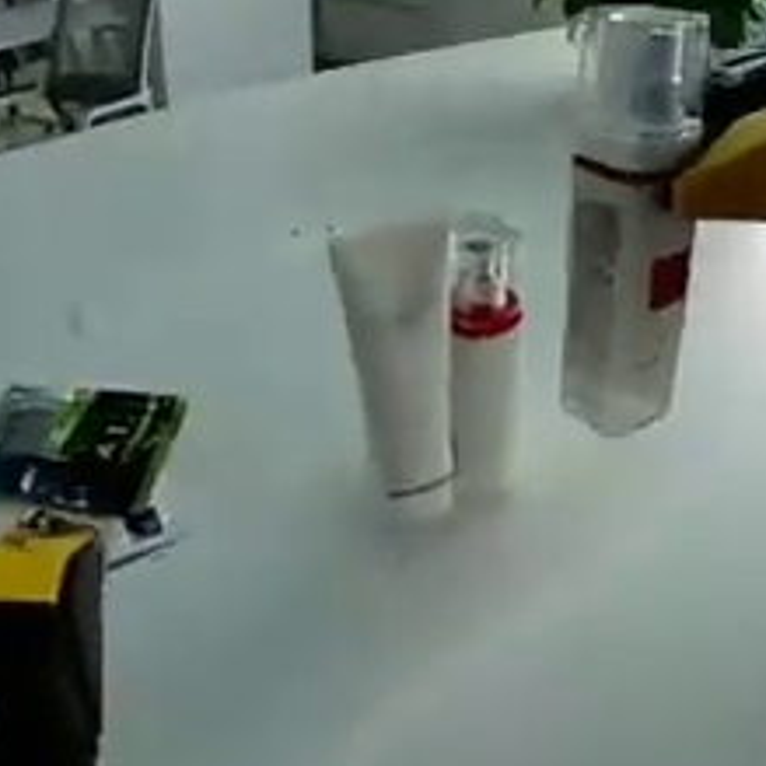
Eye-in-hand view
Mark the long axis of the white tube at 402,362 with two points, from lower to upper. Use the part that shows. 415,498 and 392,225
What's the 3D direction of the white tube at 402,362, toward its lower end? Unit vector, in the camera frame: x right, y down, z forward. [0.08, 0.82, 0.57]
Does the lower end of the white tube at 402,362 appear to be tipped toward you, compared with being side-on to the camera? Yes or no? No
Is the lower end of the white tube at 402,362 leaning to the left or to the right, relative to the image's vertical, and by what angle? 5 degrees to the right
